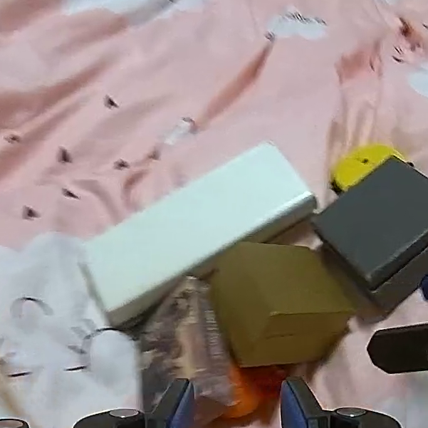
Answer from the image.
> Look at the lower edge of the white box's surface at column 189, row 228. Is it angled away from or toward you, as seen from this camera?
Toward.
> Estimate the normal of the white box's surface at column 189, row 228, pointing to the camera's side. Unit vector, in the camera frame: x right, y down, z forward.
(-0.21, -0.52, -0.83)
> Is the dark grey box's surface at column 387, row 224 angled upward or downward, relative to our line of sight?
Up.
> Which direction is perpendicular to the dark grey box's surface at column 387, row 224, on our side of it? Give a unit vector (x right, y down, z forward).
(-0.50, -0.63, -0.59)
